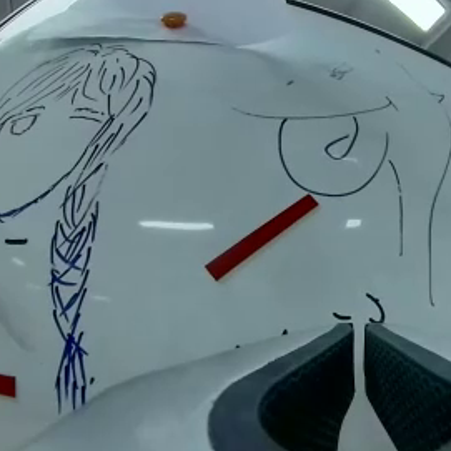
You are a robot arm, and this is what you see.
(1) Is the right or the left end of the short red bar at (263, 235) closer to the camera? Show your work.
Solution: Ends: left (211, 274); right (314, 198)
Axis, right to left (right, down, forward): x=-0.81, y=0.54, z=-0.23
Result: Left.
